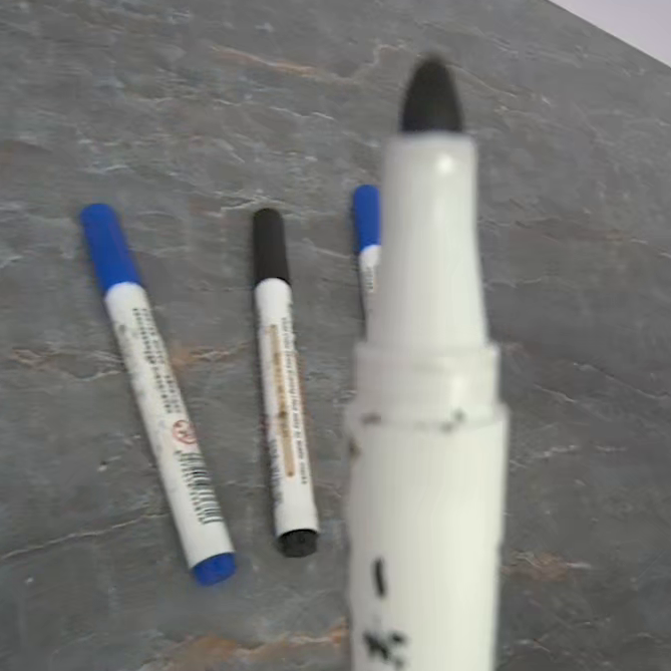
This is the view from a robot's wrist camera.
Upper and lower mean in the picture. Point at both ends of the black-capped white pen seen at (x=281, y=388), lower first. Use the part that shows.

(x=296, y=557) and (x=265, y=208)

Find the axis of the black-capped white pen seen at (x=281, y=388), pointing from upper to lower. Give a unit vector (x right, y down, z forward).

[0.11, 0.81, -0.57]

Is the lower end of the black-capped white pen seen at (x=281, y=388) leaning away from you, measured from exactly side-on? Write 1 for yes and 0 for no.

0

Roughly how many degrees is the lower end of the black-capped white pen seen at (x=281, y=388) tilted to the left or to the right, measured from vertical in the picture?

To the right by 5°

